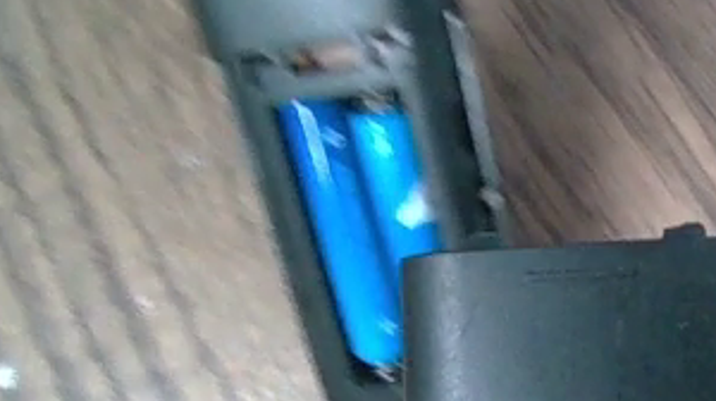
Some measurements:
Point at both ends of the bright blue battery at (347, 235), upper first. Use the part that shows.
(309, 98) and (385, 366)
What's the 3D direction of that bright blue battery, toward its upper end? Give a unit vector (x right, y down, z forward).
x=-0.24, y=-0.96, z=-0.11
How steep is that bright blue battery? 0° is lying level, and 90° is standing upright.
29°
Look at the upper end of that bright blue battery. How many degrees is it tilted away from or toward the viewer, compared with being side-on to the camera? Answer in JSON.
{"direction": "toward", "degrees": 9}
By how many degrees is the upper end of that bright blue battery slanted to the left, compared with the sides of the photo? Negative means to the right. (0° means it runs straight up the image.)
16
